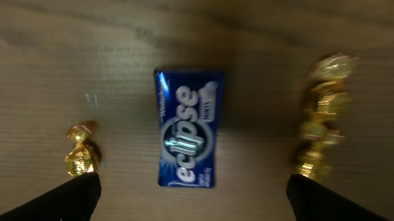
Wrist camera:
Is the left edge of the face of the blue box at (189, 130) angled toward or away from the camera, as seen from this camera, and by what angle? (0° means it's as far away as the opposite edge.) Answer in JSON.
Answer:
{"direction": "away", "degrees": 4}
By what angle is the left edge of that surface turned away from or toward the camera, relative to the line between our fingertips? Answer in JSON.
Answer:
{"direction": "away", "degrees": 1}
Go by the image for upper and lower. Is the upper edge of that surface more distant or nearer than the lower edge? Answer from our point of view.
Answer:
Nearer.
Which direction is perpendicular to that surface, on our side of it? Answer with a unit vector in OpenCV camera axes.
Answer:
(-0.03, 0.26, -0.97)
